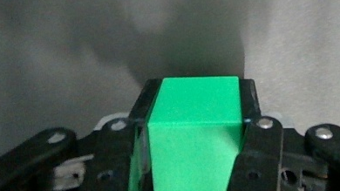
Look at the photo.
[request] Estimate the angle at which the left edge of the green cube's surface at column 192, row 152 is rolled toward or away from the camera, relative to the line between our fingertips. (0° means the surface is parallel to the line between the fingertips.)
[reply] 2° away
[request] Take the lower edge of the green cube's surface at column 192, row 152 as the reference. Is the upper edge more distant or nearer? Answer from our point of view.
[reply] Nearer
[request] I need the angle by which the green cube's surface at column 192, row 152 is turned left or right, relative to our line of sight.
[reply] 8° left
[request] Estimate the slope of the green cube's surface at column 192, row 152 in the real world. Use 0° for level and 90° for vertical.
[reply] 6°
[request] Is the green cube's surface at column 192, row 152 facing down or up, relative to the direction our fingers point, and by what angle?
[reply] 8° down
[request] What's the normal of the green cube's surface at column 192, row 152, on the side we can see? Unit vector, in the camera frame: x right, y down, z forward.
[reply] x=-0.16, y=0.51, z=-0.84
